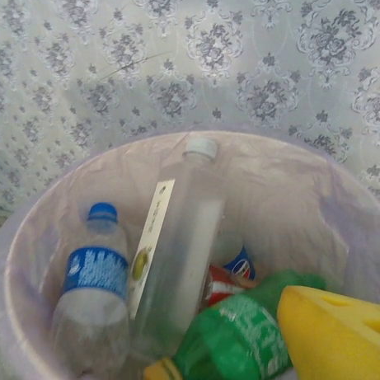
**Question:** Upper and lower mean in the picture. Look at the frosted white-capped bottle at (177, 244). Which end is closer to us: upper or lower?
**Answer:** the lower end

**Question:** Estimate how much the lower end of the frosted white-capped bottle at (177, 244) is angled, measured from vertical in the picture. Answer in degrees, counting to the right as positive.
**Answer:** -12

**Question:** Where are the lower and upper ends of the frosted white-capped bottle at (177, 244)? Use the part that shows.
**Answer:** (151, 360) and (200, 137)

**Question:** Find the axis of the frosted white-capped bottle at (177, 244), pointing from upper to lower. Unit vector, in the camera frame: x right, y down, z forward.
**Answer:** x=-0.19, y=0.91, z=-0.38

